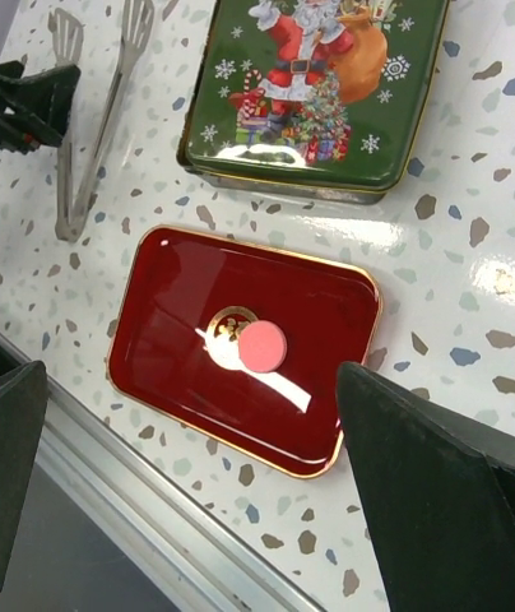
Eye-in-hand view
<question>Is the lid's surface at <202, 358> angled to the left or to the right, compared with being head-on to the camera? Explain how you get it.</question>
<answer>Normal (right, down, forward): x=-0.43, y=-0.11, z=-0.90
Result: Left.</answer>
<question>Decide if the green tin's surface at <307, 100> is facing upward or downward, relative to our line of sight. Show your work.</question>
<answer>Normal (right, down, forward): x=-0.35, y=-0.08, z=-0.93
Result: Up.</answer>
